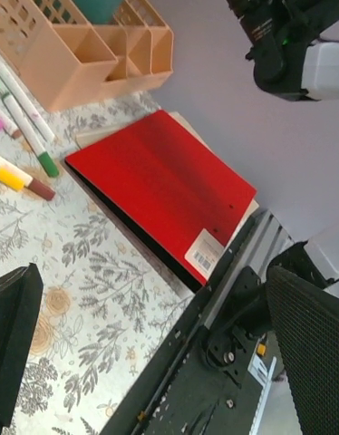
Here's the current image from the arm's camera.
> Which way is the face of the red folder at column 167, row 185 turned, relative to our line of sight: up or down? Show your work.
Normal (right, down, forward): (0.54, -0.61, -0.58)
Result: Up.
